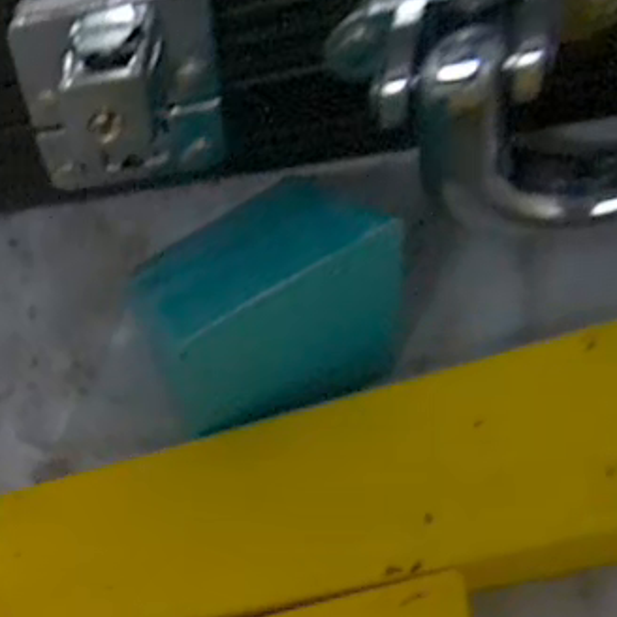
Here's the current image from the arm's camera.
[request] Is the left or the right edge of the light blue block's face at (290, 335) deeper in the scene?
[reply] right
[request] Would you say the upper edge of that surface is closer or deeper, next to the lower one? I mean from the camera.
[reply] closer
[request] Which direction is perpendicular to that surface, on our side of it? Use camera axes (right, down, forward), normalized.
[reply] (0.39, 0.76, -0.52)
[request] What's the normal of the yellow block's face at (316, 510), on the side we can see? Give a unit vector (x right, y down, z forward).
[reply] (-0.12, -0.49, -0.86)
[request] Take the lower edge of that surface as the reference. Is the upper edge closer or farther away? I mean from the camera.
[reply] farther away
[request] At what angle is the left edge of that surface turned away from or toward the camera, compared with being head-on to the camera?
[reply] away by 6°
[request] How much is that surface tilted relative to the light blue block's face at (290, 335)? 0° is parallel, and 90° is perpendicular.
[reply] 88°
